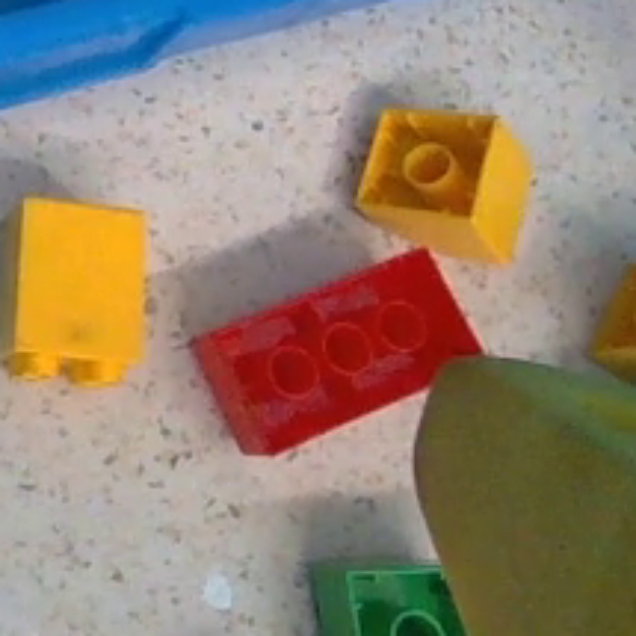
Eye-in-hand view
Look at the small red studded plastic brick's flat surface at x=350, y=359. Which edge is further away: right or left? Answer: the right edge
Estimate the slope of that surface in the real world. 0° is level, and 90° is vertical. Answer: 7°
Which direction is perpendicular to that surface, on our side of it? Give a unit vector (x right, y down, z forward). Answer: x=0.29, y=-0.17, z=-0.94
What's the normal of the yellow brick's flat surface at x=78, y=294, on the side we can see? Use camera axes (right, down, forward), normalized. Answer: x=0.39, y=-0.11, z=-0.91
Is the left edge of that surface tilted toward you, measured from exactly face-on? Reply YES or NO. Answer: YES
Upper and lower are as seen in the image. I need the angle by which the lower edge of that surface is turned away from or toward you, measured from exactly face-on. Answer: 7° toward me
